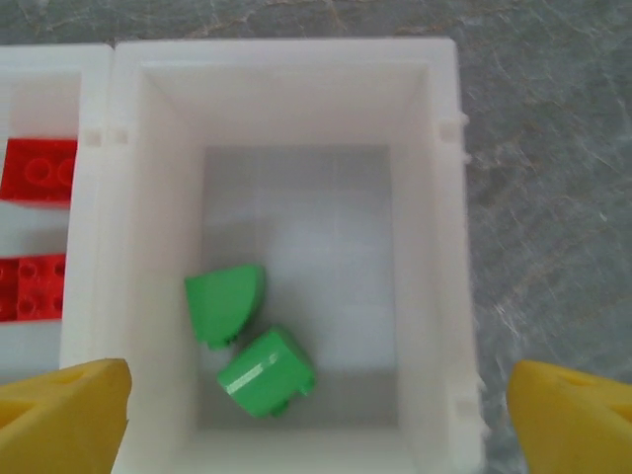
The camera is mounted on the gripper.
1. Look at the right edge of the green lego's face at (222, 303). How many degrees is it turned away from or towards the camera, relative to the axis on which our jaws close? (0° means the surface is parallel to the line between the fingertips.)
Towards the camera by 2 degrees
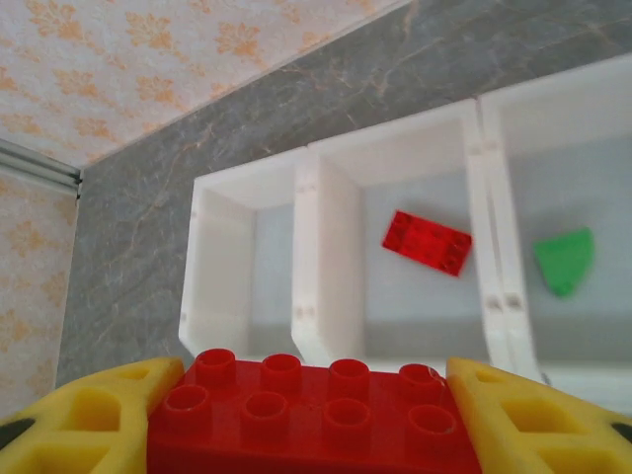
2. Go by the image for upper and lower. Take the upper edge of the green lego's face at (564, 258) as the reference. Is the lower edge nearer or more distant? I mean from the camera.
Nearer
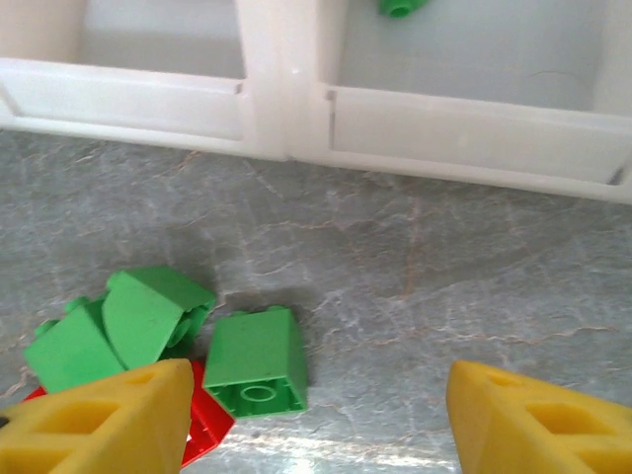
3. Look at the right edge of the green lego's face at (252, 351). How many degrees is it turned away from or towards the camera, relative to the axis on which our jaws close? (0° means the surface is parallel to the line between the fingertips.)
Towards the camera by 9 degrees
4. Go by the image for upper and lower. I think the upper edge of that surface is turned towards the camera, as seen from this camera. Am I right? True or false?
False
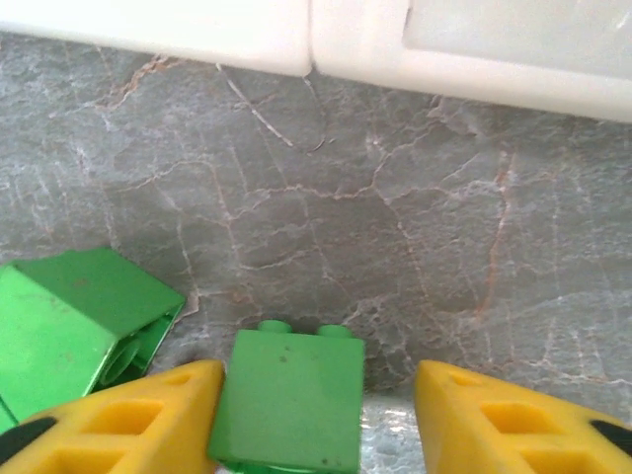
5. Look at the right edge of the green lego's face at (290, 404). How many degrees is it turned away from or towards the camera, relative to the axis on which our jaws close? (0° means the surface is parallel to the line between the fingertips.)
Towards the camera by 1 degree
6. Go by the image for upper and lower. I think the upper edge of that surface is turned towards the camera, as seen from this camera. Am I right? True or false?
False
